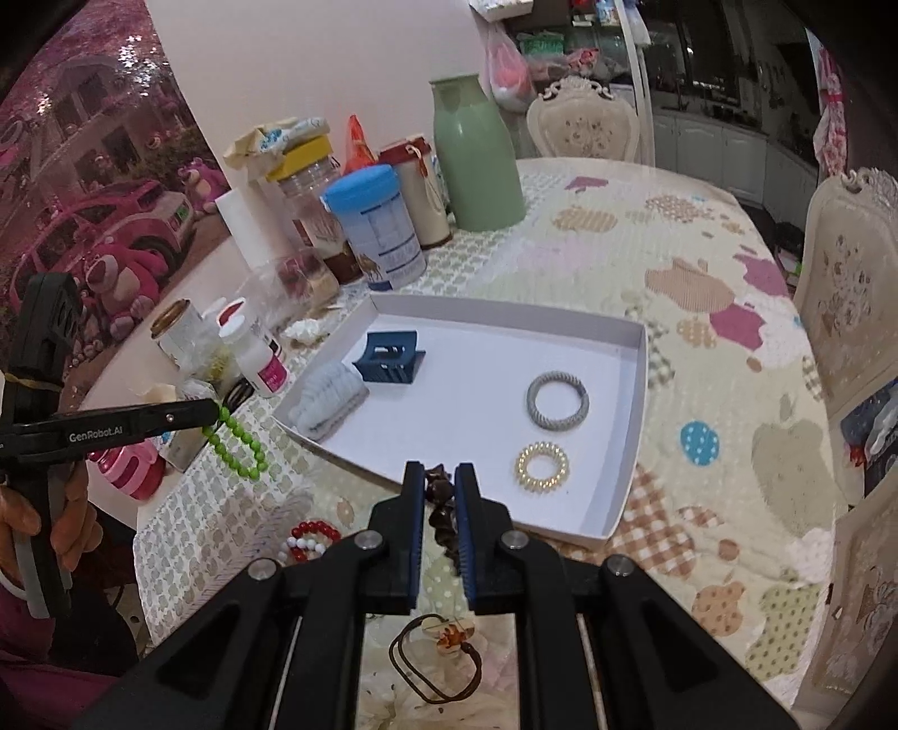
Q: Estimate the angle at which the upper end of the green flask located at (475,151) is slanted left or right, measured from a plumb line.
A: 2° left
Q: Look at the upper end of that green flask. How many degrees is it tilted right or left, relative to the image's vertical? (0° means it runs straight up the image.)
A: 17° left
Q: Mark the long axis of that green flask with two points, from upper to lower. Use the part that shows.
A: (450,76) and (497,229)
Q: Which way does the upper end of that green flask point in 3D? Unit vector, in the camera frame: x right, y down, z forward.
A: (-0.27, -0.75, -0.60)
